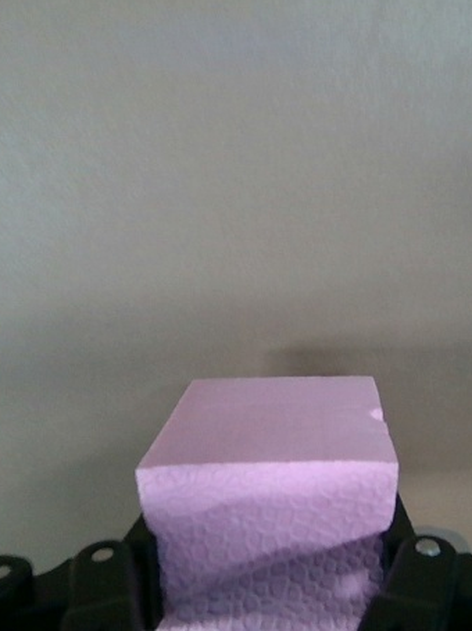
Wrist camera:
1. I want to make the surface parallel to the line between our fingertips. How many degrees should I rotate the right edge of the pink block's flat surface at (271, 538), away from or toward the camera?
0 deg.
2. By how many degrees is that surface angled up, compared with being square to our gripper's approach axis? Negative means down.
-3
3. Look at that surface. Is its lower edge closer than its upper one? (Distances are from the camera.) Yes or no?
No.
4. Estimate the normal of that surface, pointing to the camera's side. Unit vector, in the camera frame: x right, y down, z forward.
[-0.13, 0.20, -0.97]
